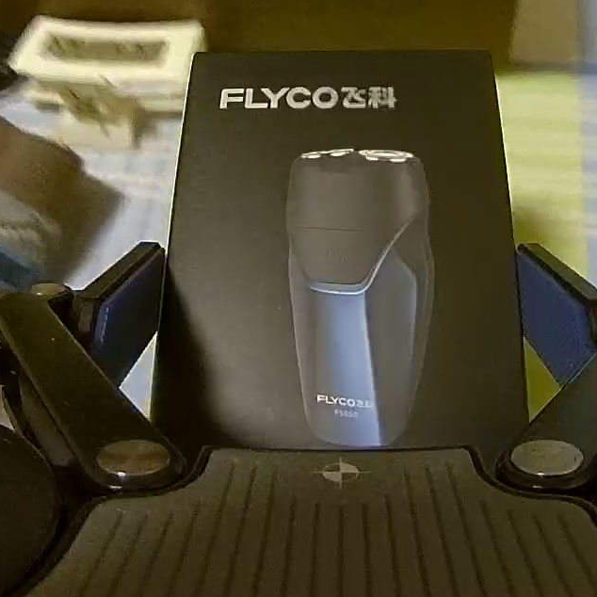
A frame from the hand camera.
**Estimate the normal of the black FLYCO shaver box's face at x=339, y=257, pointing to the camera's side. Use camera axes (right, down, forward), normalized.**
(-0.09, -0.27, -0.96)

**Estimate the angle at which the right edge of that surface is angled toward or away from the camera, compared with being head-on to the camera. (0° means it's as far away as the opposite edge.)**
toward the camera by 2 degrees

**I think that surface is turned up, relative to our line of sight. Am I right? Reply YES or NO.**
YES

